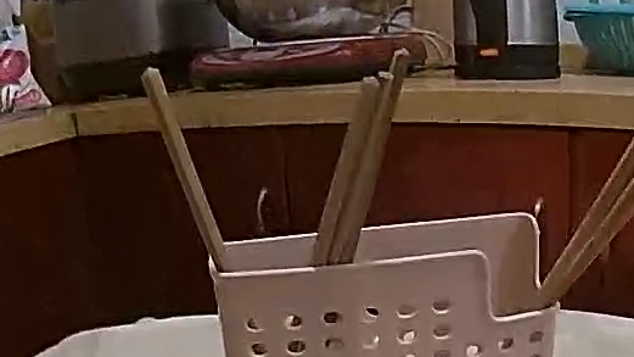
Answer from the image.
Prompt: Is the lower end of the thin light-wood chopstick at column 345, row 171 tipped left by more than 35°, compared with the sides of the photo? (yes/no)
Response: no

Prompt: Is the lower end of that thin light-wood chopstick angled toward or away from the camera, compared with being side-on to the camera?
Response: away

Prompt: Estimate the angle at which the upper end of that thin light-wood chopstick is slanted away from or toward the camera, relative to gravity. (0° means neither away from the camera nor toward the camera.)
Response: 18° toward

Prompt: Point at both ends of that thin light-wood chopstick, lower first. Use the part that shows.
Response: column 317, row 265 and column 373, row 77

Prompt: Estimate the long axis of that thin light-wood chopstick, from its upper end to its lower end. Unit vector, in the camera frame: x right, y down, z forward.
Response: x=-0.23, y=0.85, z=0.48

